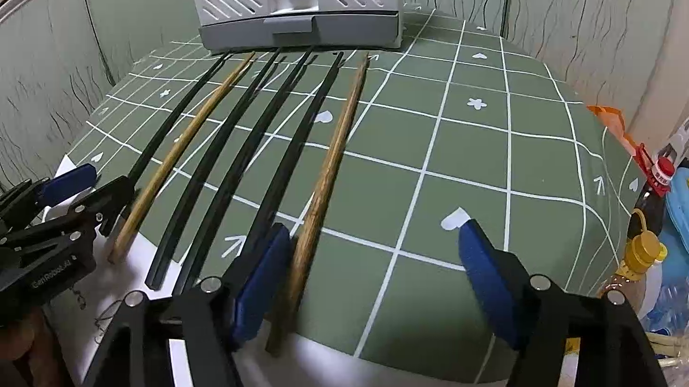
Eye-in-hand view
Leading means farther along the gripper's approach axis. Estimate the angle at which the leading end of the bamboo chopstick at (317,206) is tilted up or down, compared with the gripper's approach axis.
31 deg up
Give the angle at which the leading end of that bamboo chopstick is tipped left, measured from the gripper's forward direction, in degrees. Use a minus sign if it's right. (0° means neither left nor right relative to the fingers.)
-10
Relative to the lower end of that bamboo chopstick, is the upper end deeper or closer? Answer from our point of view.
deeper
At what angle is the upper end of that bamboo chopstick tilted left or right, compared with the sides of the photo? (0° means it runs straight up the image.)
17 deg right
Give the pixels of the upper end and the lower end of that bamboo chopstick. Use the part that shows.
(368,56) and (274,355)
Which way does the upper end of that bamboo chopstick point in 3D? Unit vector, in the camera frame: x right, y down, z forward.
(0.21, -0.79, 0.57)
